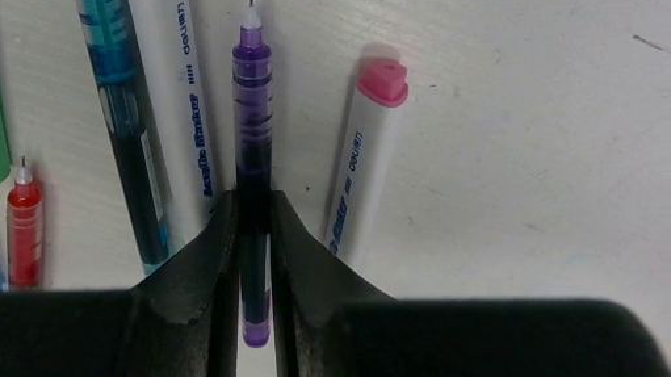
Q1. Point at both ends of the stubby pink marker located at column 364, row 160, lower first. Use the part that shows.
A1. column 341, row 264 and column 386, row 57

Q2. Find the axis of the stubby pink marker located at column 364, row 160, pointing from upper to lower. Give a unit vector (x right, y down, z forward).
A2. (-0.14, 0.75, 0.64)

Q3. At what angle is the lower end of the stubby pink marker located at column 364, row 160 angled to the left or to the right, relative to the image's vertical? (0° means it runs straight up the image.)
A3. left by 12 degrees

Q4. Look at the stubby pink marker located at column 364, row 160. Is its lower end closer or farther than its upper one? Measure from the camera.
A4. farther

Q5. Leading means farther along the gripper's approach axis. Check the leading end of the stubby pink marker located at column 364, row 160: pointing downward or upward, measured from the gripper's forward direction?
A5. up

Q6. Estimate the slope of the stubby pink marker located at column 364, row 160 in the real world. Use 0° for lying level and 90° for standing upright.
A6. 0 degrees

